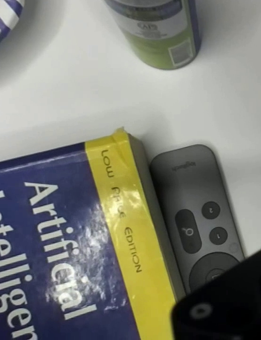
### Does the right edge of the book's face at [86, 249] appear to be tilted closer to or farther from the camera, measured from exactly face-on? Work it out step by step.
Normal (right, down, forward): (-0.22, -0.06, -0.97)
Result: Closer to the camera

